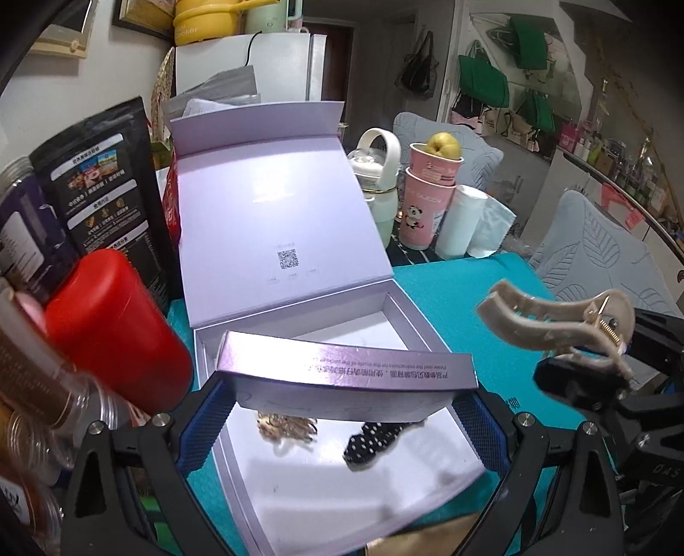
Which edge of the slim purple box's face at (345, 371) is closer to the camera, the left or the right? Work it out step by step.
Normal (right, down, forward): (0.21, -0.58, -0.79)
Result: Left
